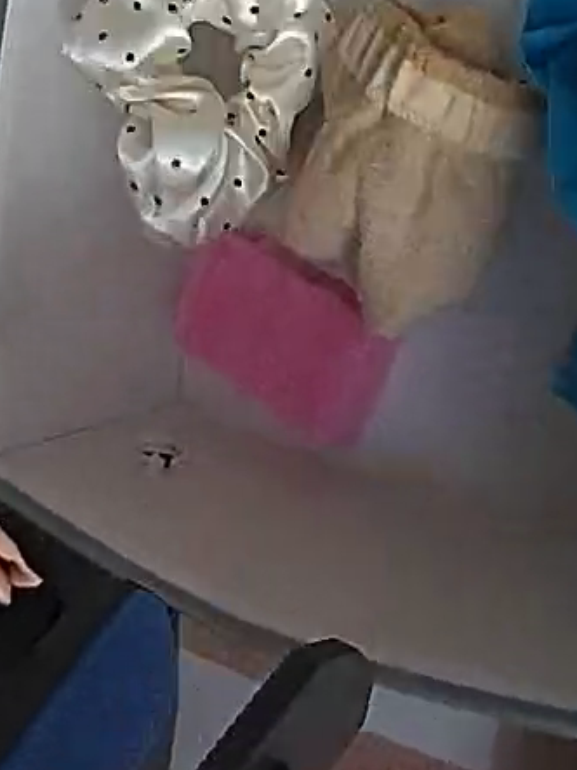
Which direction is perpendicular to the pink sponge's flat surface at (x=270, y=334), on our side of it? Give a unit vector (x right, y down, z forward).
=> x=-0.55, y=0.18, z=-0.81
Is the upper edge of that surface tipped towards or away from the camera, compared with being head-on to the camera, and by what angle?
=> 10° towards
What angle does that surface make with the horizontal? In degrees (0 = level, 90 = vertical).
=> 2°
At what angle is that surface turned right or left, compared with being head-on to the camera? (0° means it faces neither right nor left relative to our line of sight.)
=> 35° left
